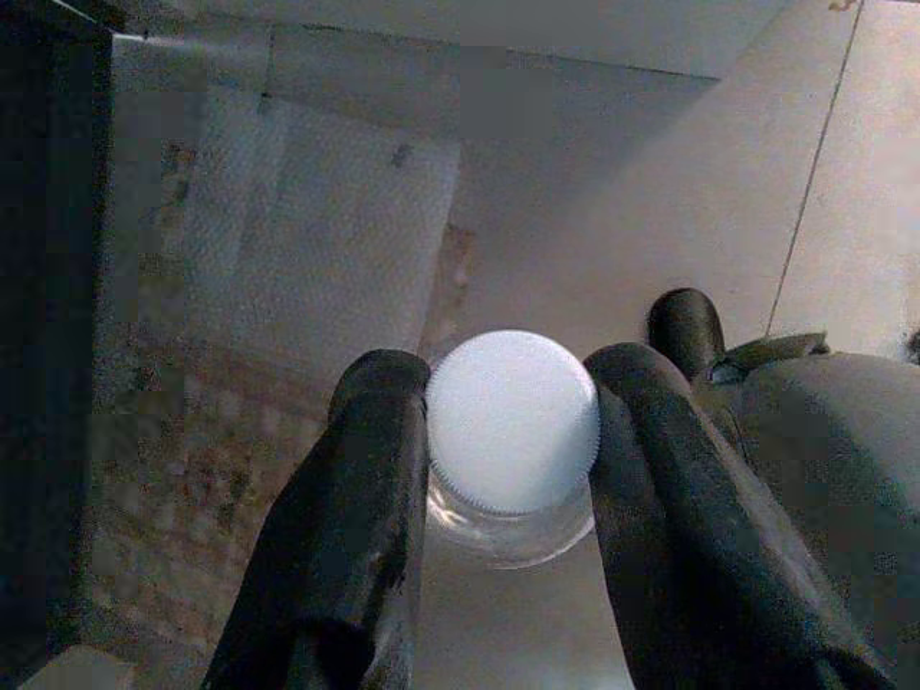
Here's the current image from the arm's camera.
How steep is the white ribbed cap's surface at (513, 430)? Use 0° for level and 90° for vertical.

18°.

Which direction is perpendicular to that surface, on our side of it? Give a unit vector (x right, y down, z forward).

[0.03, -0.09, -1.00]

